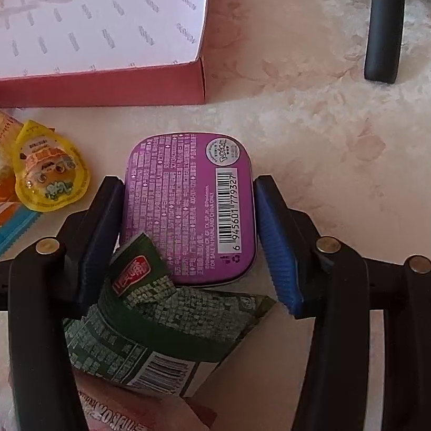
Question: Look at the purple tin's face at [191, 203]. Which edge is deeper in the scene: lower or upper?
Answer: upper

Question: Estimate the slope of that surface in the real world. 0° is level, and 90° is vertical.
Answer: 3°

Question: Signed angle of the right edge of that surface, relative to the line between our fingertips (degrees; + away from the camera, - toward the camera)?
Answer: -3

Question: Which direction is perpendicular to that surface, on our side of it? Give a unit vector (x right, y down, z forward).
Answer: (0.02, -0.34, -0.94)

